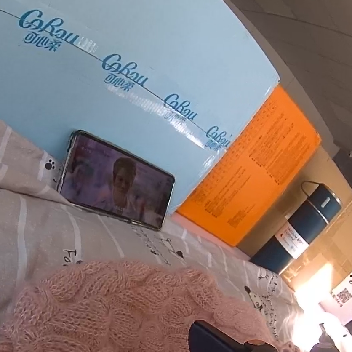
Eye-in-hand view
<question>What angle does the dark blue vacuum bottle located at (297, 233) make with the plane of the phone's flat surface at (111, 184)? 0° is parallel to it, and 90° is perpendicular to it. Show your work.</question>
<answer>Ends: upper (333, 193); lower (259, 272)
Axis, lower to upper (right, down, forward): (0.62, -0.76, -0.19)
Other normal: (0.77, 0.07, -0.64)
Result: 33°</answer>
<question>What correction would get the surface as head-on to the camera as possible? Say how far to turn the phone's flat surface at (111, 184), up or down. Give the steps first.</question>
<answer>Normal (right, down, forward): (0.77, 0.07, -0.64)
Result: turn it up by 6°</answer>
